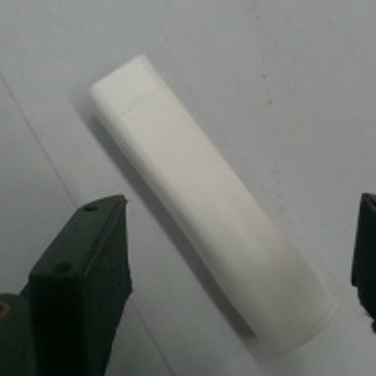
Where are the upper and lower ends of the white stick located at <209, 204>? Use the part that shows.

<109, 71> and <310, 338>

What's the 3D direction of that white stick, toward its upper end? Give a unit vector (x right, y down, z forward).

x=-0.60, y=-0.80, z=0.04

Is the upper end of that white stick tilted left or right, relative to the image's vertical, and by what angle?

left by 37°

